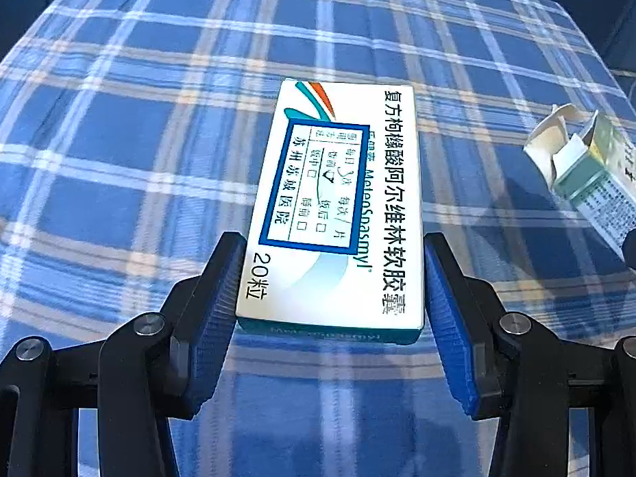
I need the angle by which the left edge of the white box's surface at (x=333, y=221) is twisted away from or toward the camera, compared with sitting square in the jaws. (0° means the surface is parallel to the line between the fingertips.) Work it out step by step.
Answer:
Normal (right, down, forward): (-0.04, -0.45, -0.89)
Line between the fingertips: (1.00, 0.01, -0.03)
Result: 1 degree away from the camera
